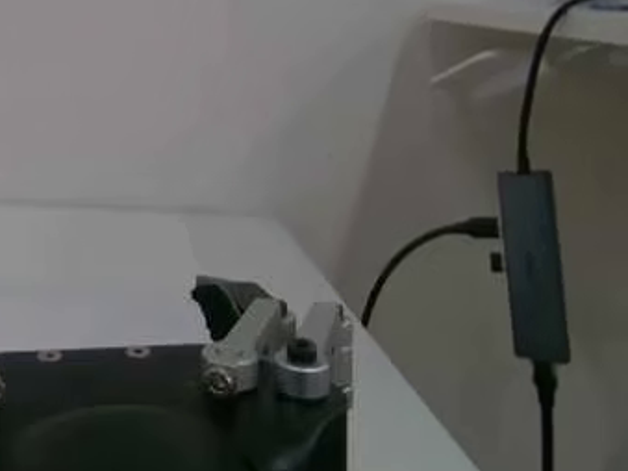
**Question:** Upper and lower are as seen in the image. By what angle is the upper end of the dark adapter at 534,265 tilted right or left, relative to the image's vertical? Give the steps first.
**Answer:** Ends: upper 527,172; lower 542,362
Result: Left by 4 degrees.

